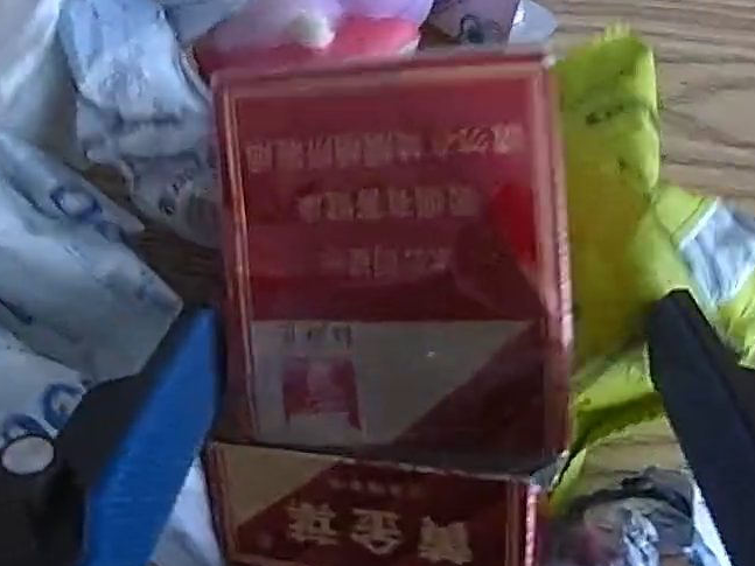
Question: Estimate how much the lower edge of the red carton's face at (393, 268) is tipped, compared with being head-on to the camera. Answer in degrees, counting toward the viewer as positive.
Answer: -5

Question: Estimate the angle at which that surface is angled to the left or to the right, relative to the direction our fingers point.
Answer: Left by 13 degrees.

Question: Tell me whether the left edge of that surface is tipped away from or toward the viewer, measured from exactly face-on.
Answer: Away.

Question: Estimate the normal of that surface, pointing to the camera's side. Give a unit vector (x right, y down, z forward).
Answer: (-0.29, 0.11, -0.95)

